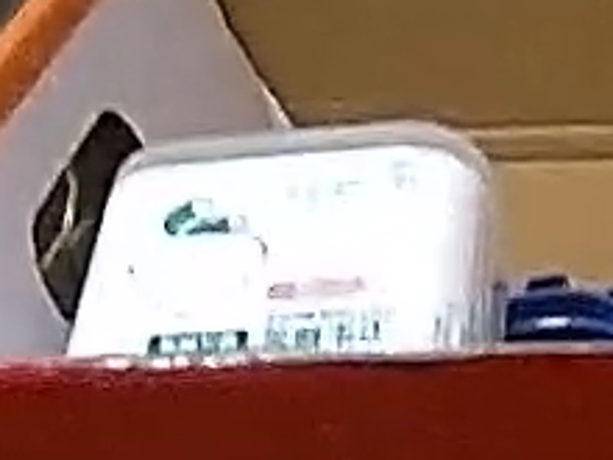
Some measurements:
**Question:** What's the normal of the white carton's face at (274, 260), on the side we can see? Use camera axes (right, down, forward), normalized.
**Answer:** (-0.19, -0.71, -0.68)

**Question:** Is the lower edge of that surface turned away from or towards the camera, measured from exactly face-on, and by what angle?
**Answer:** 46° towards

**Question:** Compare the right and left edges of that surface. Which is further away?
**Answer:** Left

